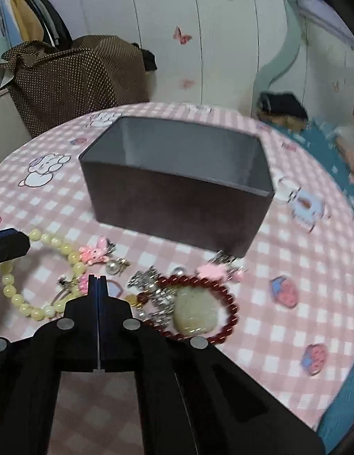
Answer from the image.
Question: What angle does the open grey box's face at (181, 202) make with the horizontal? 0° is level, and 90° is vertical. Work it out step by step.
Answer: Normal (right, down, forward): [-0.23, 0.71, -0.66]
Up: [0.09, -0.65, -0.76]
Result: 89 degrees

